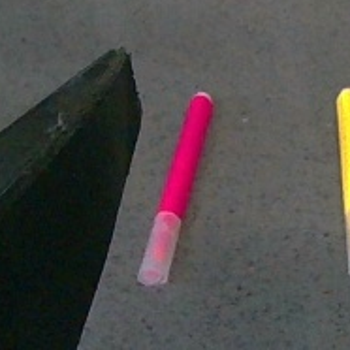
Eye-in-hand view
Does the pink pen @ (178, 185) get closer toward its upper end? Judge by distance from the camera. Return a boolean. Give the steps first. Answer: Ends: upper (205, 92); lower (149, 285)
Axis, lower to upper (right, down, forward): [0.20, -0.73, 0.66]
Result: False
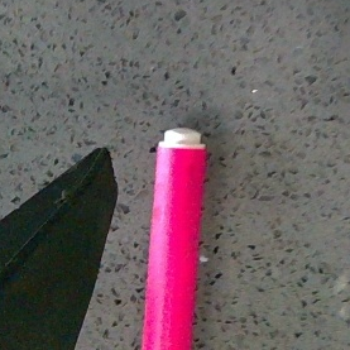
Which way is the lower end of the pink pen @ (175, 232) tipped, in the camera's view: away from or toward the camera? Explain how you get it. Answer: Ends: lower (166, 349); upper (183, 129)
Axis, upper to lower (right, down, forward): [-0.06, 0.98, 0.18]
Result: Away
